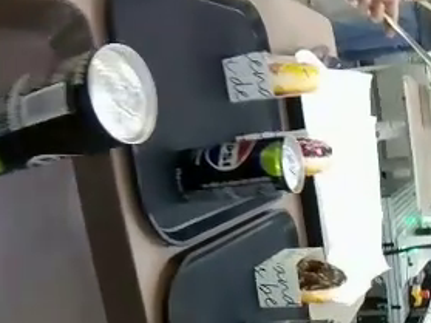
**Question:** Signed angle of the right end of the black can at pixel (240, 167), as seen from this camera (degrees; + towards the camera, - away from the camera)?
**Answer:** 27

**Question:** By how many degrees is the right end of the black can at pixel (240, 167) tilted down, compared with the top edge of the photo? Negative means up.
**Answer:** -7

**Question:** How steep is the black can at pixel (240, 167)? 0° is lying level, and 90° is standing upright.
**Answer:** 89 deg

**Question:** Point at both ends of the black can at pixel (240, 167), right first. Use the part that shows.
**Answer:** (304, 159) and (177, 175)

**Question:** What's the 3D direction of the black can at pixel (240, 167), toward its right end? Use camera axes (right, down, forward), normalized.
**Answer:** x=0.86, y=-0.12, z=-0.49

